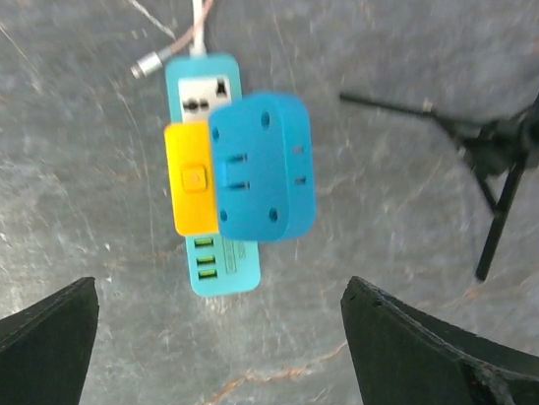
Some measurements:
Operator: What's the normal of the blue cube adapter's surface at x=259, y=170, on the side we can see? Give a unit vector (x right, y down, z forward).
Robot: (-0.72, 0.10, -0.69)
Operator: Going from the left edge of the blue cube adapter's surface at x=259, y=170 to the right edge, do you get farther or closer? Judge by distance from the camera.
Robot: Closer
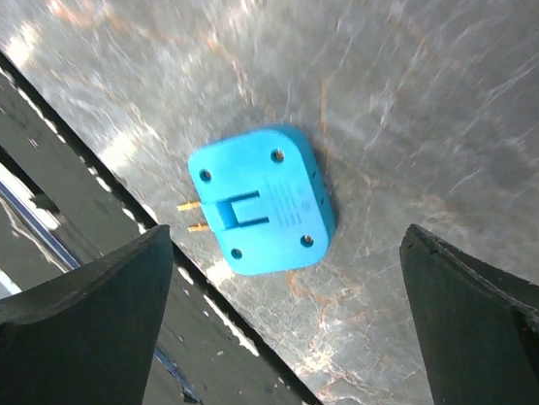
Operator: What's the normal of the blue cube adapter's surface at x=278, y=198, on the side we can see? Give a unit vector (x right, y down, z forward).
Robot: (-0.31, 0.38, -0.87)
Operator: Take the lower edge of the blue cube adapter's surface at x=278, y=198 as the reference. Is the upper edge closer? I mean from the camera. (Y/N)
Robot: Y
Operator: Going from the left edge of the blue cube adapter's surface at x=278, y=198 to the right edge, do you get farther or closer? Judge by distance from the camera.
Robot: Closer
